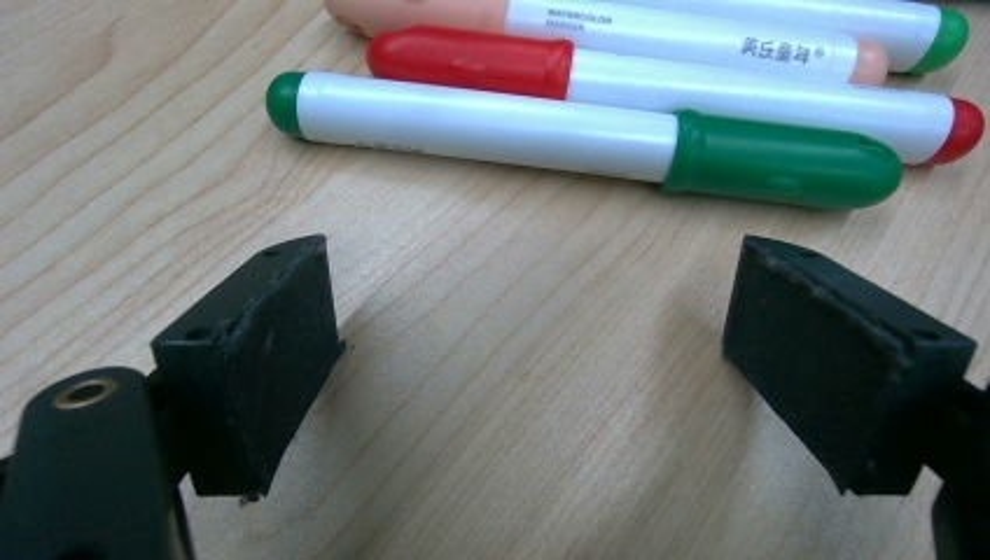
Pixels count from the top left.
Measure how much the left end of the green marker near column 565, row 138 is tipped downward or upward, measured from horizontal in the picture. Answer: 7 degrees upward
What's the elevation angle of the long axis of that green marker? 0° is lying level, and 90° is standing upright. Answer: 1 degree
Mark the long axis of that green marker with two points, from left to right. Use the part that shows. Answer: column 267, row 101 and column 899, row 181
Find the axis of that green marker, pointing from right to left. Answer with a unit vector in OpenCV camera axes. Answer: (-0.99, -0.15, 0.08)
